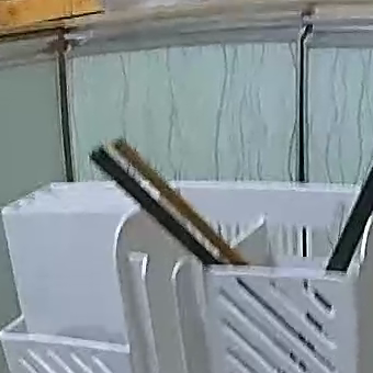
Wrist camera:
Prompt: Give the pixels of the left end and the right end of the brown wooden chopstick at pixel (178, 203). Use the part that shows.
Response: (114, 139) and (243, 268)

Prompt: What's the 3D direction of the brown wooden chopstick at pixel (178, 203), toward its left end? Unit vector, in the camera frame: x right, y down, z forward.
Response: (-0.67, -0.68, -0.31)

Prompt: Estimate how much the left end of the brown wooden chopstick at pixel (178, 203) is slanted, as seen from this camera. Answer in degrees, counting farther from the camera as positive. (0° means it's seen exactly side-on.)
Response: -19

